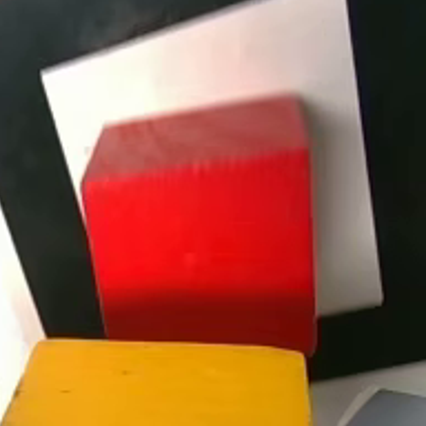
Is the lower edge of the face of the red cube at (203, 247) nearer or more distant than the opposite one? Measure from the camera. more distant
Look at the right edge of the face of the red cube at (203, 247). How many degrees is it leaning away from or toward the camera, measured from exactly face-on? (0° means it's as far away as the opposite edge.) toward by 1 deg
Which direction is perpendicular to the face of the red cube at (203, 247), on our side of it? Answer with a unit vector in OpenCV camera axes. [0.00, 0.31, -0.95]
